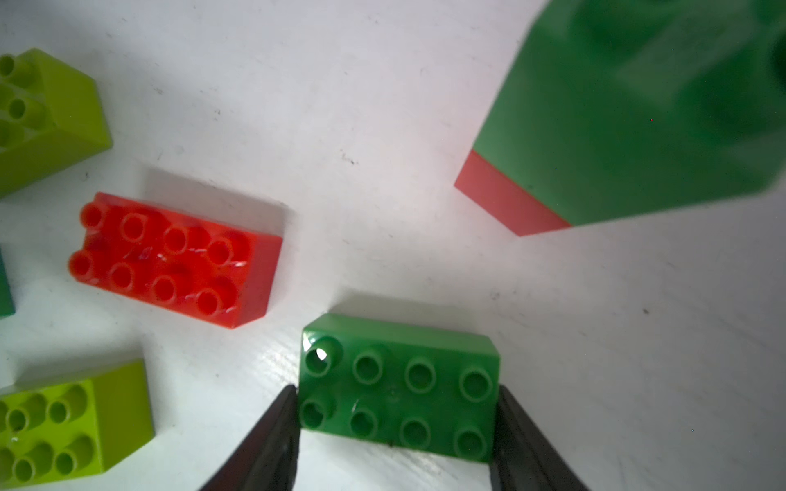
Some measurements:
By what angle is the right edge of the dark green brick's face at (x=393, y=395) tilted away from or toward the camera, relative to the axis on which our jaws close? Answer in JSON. {"direction": "toward", "degrees": 4}
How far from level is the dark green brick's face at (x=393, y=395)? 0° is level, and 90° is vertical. 0°
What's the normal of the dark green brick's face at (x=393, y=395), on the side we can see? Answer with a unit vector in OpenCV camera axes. [-0.09, -0.02, -1.00]
